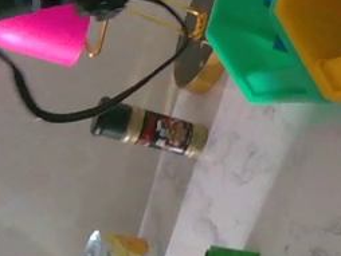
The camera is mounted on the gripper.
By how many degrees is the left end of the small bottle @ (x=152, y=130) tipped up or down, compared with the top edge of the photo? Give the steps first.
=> Ends: left (x=93, y=117); right (x=206, y=143)
Result: up by 13°
